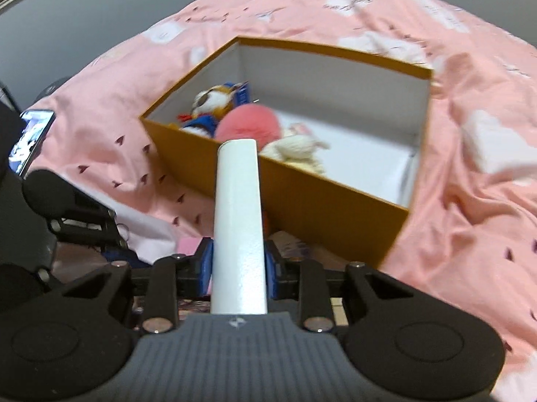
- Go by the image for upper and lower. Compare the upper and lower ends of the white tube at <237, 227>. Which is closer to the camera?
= Lower.
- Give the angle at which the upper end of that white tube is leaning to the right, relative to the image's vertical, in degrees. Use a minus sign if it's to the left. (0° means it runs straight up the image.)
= 0
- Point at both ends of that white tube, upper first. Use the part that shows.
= <237, 139> and <237, 314>
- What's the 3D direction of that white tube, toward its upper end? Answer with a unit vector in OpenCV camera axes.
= x=-0.07, y=-0.80, z=0.60
